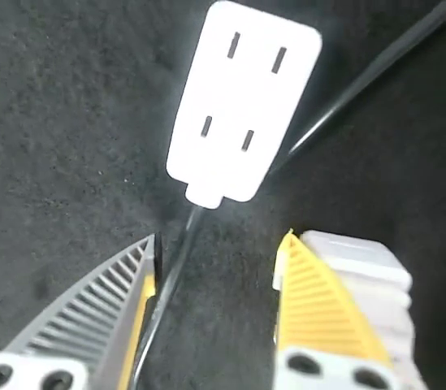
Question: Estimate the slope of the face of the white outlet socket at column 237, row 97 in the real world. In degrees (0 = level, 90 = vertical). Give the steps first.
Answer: Normal (right, down, forward): x=-0.06, y=0.32, z=-0.94
Up: x=-0.02, y=0.32, z=-0.95
Result: 2 degrees.

